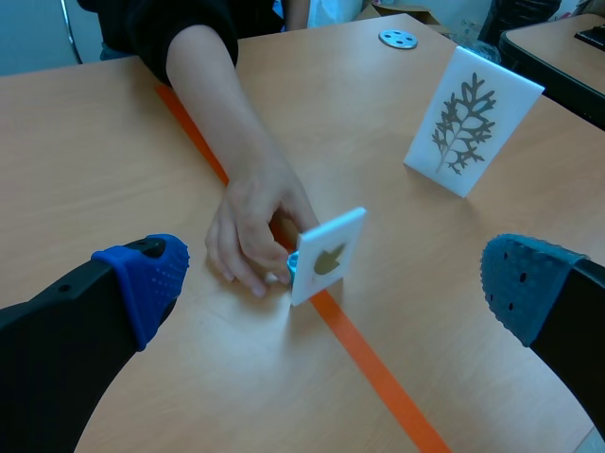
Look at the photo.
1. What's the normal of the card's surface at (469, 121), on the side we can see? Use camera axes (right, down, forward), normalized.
(-0.63, 0.53, -0.57)
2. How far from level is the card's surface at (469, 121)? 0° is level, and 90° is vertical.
89 deg
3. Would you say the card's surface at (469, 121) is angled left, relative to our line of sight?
Yep
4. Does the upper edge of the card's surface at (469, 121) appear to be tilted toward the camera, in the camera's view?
Yep
